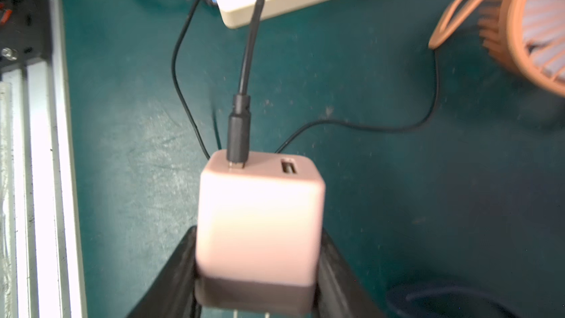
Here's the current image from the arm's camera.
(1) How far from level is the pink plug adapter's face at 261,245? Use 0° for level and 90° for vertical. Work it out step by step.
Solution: Normal (right, down, forward): (0.14, 0.26, -0.96)
Up: (0.08, -0.03, -1.00)
Result: 17 degrees.
